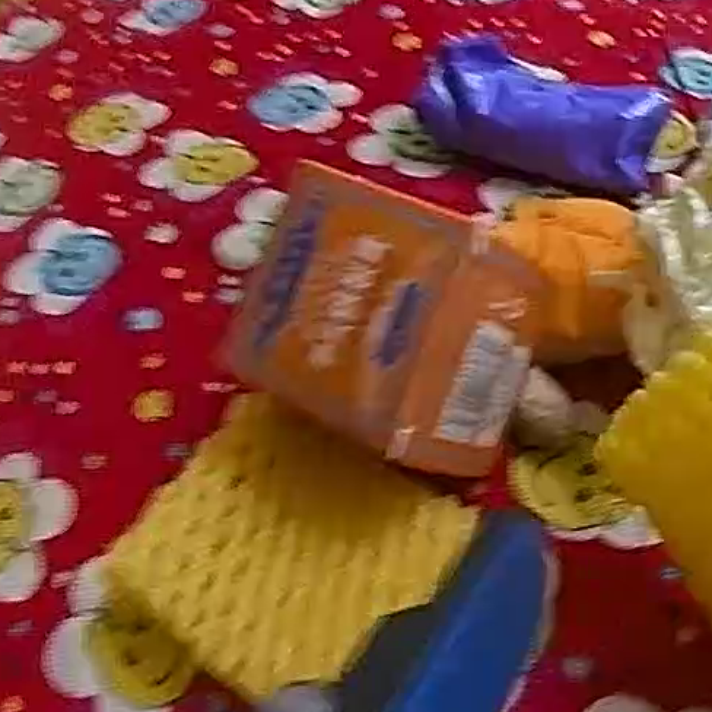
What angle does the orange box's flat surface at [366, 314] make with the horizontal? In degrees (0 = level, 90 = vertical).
34 deg
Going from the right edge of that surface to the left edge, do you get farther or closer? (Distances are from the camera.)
farther
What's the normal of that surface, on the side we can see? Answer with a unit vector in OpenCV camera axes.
x=-0.51, y=-0.20, z=-0.84
